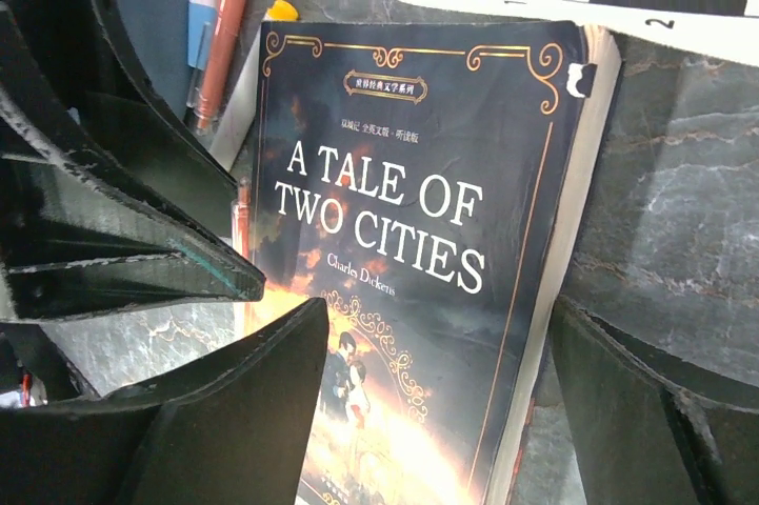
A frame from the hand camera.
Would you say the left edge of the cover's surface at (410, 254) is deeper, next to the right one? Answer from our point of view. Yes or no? yes
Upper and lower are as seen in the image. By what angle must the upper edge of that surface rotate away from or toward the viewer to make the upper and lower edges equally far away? turn it 7 degrees away from the viewer
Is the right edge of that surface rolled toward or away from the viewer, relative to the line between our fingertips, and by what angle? 35 degrees toward
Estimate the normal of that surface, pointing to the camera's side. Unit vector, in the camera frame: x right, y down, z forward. x=-0.68, y=0.09, z=-0.73
